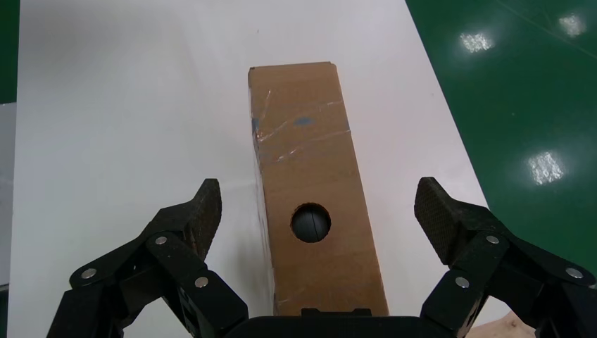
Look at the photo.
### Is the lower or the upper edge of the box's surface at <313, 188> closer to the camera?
Lower

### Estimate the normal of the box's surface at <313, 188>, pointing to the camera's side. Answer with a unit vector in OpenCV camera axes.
(0.08, -0.30, -0.95)

